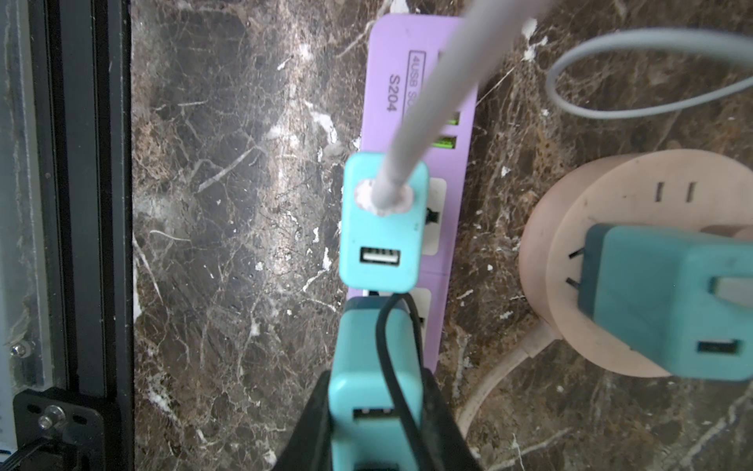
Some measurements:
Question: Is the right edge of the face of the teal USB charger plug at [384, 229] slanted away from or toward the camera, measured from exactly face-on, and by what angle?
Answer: 1° toward

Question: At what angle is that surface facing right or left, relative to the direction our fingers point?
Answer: 3° left

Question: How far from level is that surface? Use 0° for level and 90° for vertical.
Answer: 3°

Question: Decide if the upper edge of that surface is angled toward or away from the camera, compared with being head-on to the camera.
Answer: Toward

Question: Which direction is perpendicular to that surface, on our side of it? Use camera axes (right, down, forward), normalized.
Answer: (-0.05, 0.22, -0.98)

